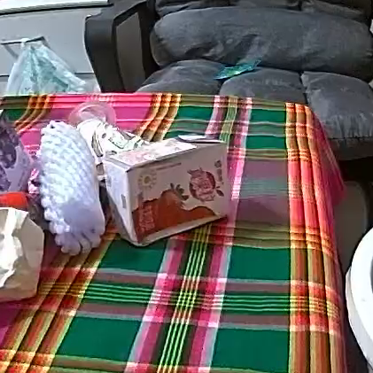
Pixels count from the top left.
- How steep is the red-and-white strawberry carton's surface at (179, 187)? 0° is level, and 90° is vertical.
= 79 degrees
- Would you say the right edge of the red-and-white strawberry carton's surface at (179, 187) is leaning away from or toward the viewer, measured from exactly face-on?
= away from the viewer
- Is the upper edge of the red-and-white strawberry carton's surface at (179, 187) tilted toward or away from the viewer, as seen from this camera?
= toward the viewer
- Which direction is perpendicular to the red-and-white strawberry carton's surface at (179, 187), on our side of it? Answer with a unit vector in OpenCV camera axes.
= x=0.43, y=0.21, z=-0.88
